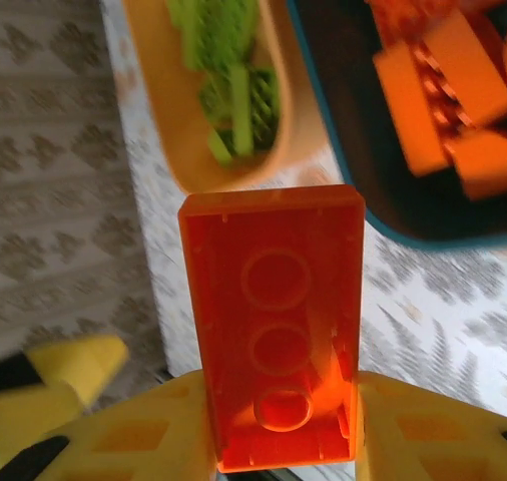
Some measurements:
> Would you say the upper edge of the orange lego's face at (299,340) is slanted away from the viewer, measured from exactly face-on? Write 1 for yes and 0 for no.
0
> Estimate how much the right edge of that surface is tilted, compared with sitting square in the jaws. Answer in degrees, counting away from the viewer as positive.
2
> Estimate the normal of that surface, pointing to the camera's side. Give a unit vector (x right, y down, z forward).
x=-0.01, y=0.34, z=-0.94
